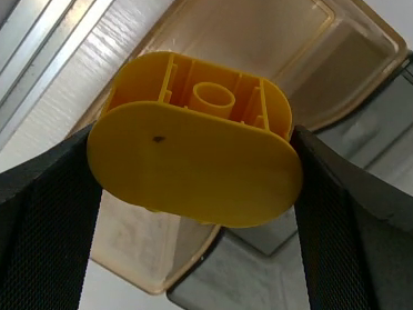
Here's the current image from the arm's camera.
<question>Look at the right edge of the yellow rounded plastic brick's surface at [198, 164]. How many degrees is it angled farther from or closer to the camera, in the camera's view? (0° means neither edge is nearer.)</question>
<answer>7 degrees closer.</answer>
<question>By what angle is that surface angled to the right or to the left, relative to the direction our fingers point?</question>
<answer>3 degrees left.</answer>
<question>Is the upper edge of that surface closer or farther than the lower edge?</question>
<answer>Closer.</answer>
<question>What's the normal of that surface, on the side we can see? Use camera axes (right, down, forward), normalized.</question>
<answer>(-0.08, 0.53, -0.85)</answer>
